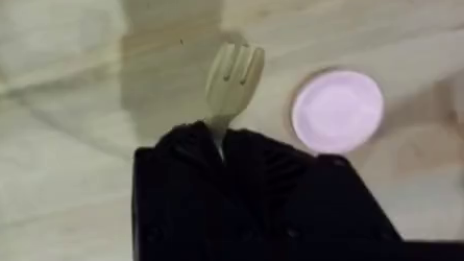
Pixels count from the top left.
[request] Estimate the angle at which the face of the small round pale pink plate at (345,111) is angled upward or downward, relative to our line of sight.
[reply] 19° down
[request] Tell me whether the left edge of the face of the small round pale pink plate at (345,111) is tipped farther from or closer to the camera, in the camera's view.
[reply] closer
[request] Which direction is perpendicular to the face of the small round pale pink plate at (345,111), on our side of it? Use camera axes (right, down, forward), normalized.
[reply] [0.25, 0.34, -0.91]
